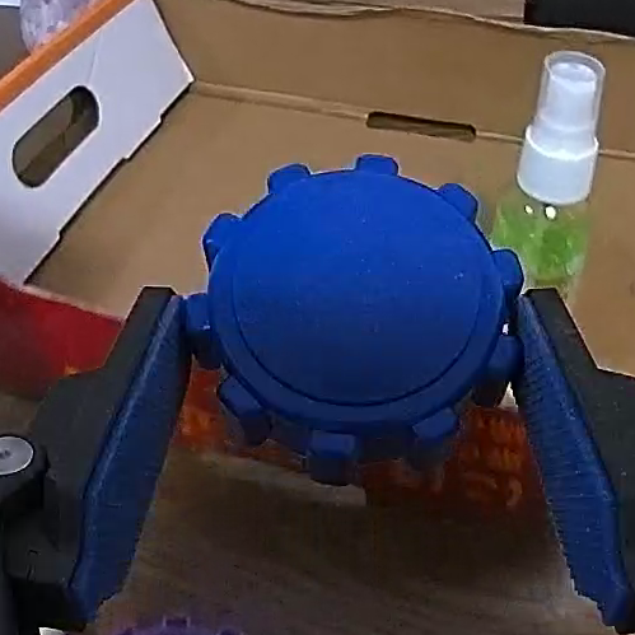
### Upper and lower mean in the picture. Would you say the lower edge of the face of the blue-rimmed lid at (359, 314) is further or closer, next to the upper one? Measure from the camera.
Closer

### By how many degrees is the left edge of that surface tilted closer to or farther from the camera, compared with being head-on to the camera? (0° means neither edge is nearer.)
Closer to the camera by 5 degrees

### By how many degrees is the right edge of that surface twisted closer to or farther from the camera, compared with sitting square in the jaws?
Farther from the camera by 4 degrees

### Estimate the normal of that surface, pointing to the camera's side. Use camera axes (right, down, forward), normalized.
x=0.03, y=-0.37, z=-0.93

